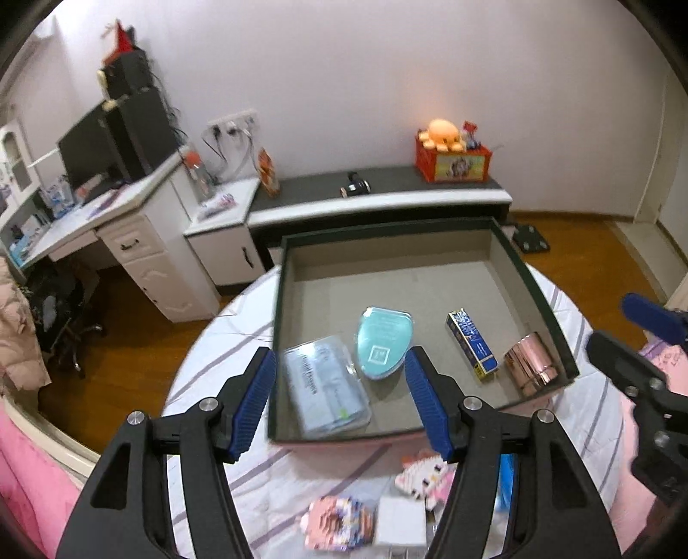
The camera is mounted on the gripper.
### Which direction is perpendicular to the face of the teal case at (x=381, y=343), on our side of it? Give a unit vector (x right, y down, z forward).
[-0.12, -0.56, -0.82]

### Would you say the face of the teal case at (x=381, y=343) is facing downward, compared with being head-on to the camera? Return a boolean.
False

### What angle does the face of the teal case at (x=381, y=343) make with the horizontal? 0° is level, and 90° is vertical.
7 deg.

